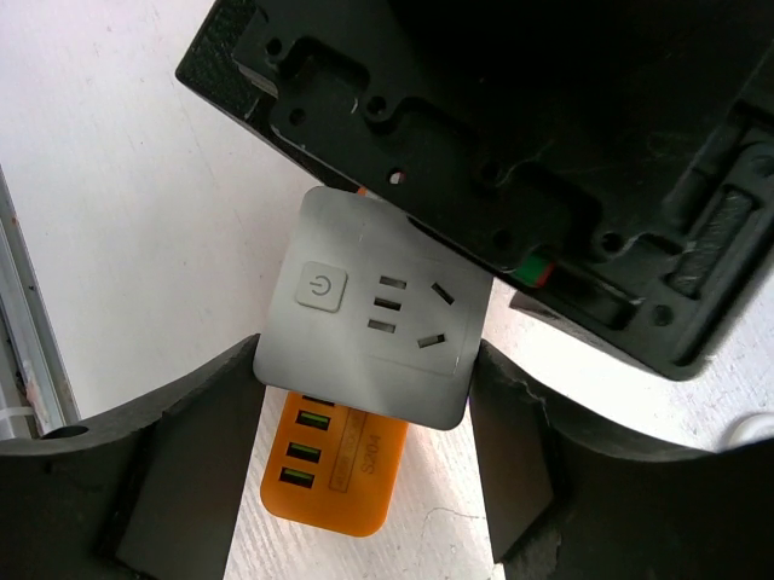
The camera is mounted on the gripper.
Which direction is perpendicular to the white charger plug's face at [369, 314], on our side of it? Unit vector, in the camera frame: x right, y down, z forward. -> x=0.03, y=-0.20, z=-0.98
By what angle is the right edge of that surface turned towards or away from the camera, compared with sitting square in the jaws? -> 1 degree away from the camera
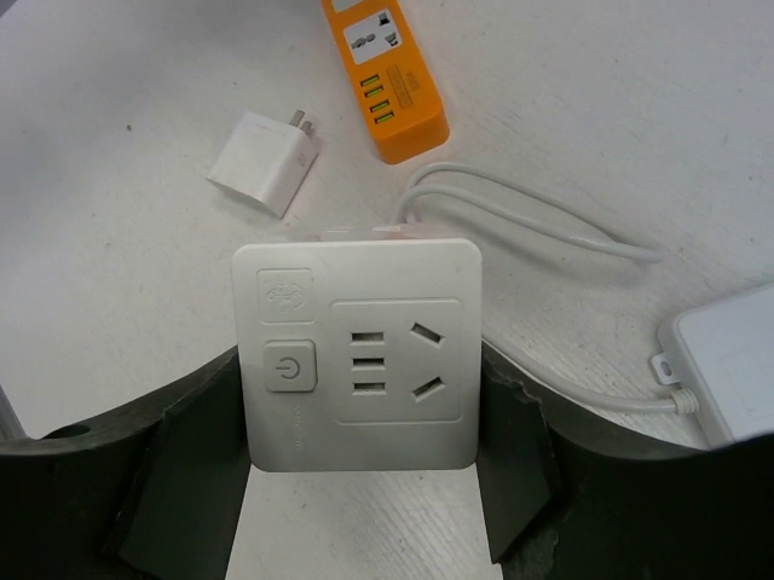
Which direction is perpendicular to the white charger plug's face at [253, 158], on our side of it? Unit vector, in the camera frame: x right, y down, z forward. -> x=-0.25, y=-0.26, z=-0.93
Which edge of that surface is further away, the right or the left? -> the left edge
